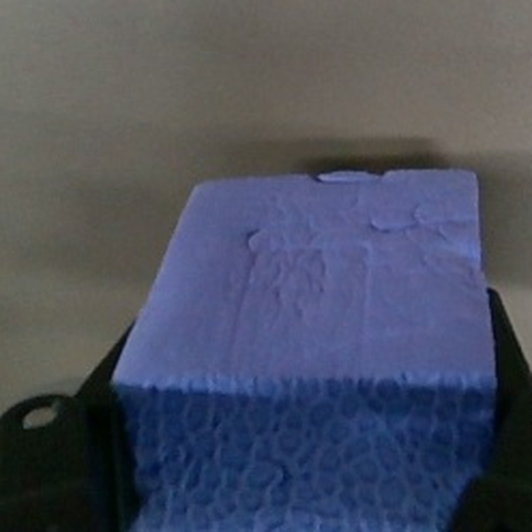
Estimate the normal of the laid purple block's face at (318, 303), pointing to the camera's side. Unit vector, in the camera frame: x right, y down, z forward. x=-0.10, y=-0.82, z=-0.56
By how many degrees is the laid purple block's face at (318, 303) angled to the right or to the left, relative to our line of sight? 7 degrees left.
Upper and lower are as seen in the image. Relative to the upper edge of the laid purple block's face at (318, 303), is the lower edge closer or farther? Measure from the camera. Closer.
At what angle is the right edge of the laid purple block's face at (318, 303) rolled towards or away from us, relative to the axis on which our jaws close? 2 degrees towards.
